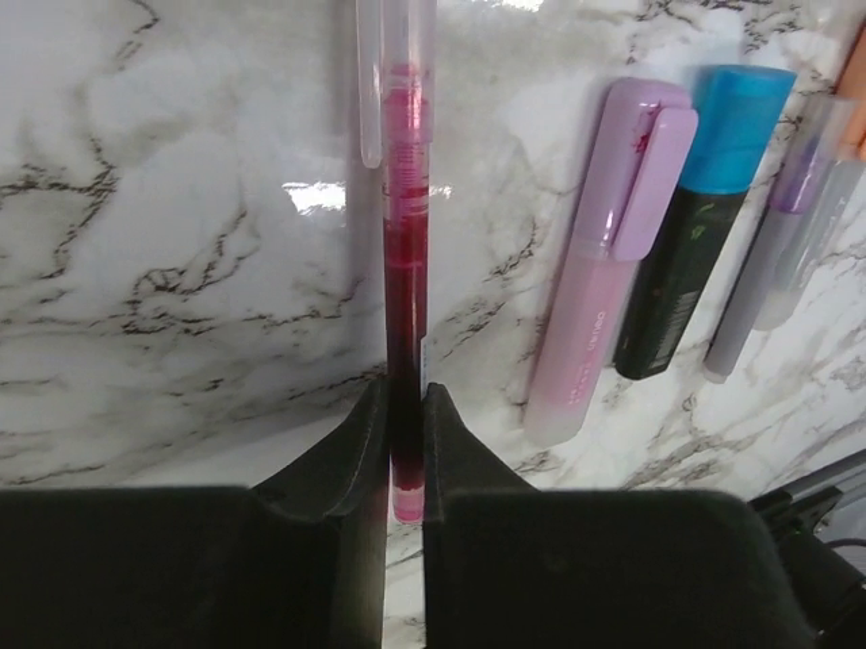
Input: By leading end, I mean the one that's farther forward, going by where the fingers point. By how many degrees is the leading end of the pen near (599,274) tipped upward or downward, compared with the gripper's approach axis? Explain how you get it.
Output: Ends: upper (664,82); lower (540,445)
Axis, lower to upper (right, down, forward): (0.14, -0.84, -0.52)
Fingers: (0.00, -0.76, 0.65)
Result: Upward by 72 degrees.
